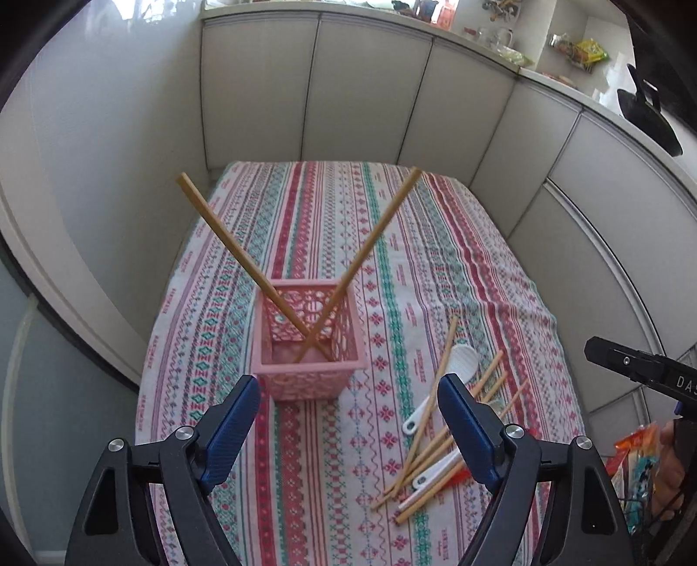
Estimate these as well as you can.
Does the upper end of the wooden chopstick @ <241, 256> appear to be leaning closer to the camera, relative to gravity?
No.
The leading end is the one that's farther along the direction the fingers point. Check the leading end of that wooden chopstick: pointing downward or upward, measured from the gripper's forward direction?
Downward.
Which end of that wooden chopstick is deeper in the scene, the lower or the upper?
The lower end.
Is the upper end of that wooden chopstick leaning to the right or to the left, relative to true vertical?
To the left.
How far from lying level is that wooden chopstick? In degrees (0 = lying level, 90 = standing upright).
50°.
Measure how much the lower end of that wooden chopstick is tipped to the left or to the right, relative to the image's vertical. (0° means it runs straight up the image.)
39° to the right.
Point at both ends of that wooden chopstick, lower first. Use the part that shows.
<309, 335> and <179, 175>
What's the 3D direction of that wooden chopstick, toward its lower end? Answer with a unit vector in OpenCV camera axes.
(0.46, 0.72, 0.52)
